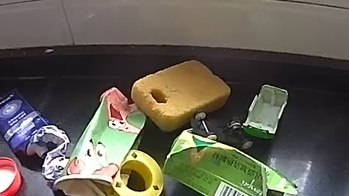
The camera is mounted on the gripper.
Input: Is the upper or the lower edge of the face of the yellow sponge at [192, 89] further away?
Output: the upper edge
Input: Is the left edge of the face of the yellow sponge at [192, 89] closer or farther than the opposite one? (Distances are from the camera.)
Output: closer
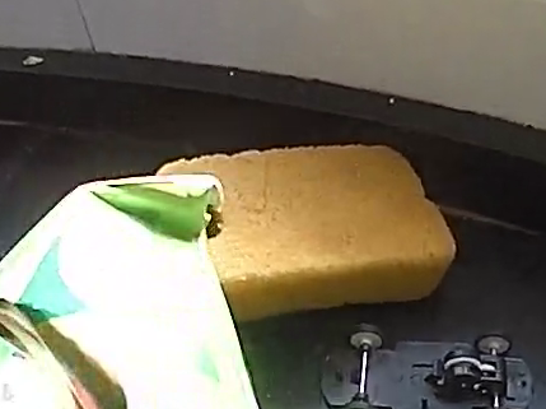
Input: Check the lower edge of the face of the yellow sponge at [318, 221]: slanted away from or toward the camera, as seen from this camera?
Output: toward the camera
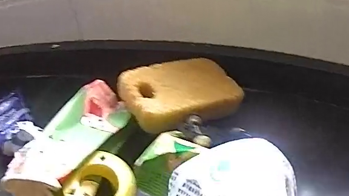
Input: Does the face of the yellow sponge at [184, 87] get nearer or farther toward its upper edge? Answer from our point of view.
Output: farther
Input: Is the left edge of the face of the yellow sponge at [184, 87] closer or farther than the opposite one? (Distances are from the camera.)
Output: closer
